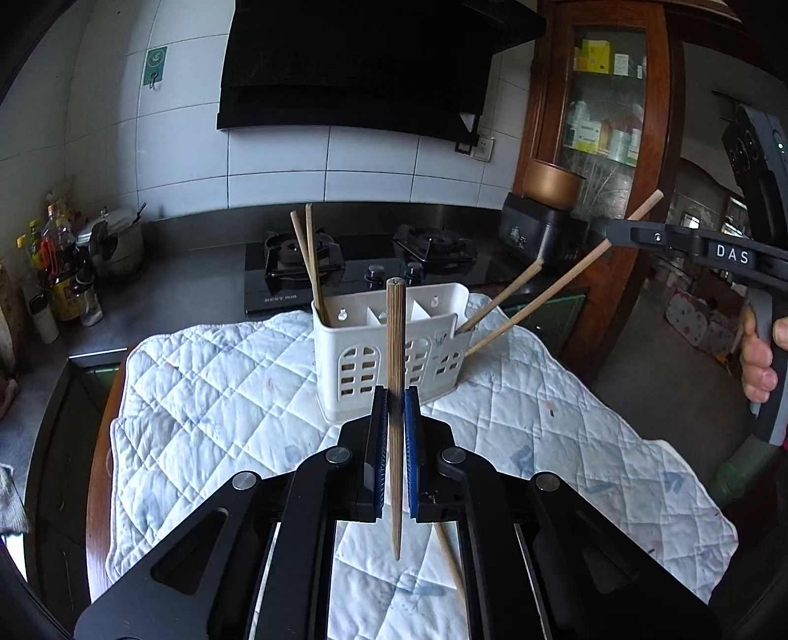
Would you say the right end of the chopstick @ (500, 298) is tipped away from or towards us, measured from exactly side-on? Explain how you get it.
Ends: right (542, 261); left (457, 334)
Axis, left to right (right, down, forward): (0.47, -0.52, -0.71)
Result: towards
